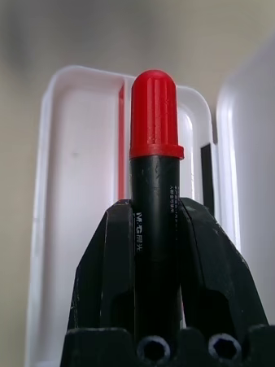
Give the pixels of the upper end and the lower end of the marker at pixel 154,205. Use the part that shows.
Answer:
150,70 and 159,346
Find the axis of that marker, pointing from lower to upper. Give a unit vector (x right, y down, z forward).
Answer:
(-0.03, -0.99, 0.15)
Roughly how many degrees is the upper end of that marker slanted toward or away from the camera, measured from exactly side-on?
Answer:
away by 5 degrees
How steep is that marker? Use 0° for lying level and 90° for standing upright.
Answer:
4 degrees
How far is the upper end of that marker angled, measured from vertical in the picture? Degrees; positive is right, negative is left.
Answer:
-2
